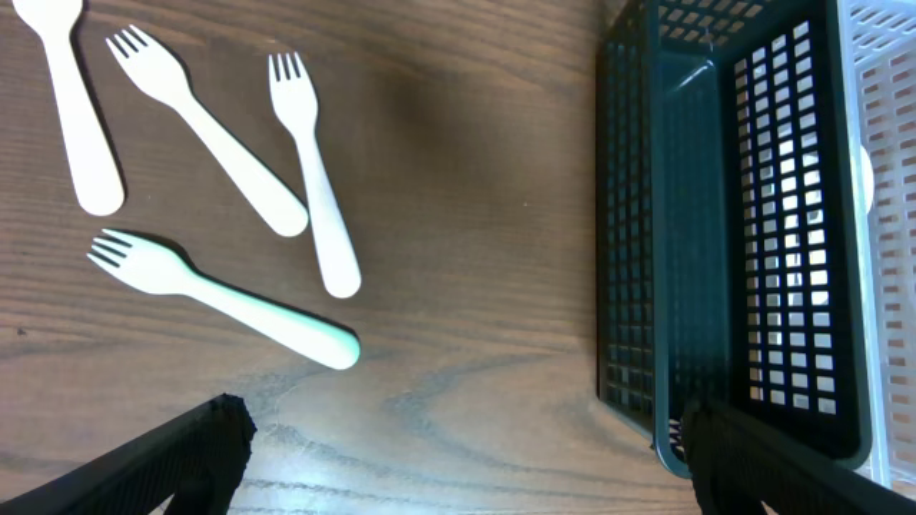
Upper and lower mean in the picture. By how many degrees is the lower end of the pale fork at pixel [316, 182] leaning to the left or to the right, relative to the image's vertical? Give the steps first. Ends: lower [347, 297]; upper [282, 54]
Result: To the right by 15°.
